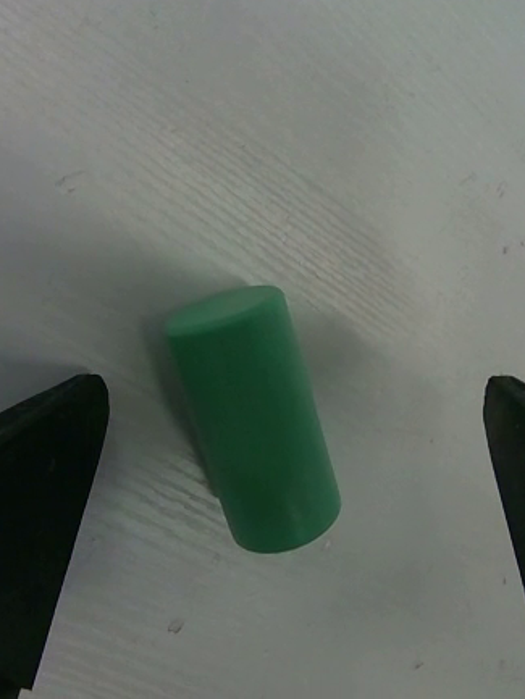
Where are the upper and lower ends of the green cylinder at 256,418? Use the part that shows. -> 218,294 and 296,547
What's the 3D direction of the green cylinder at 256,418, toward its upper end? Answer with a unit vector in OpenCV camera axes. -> (-0.27, -0.91, -0.30)
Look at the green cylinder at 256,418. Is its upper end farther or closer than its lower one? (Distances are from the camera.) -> closer
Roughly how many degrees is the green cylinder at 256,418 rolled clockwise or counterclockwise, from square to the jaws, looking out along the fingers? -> counterclockwise by 17 deg
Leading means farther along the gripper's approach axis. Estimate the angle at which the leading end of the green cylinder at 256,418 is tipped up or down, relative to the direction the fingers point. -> up by 58 deg
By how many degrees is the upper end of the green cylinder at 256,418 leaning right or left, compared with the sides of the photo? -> left by 17 deg
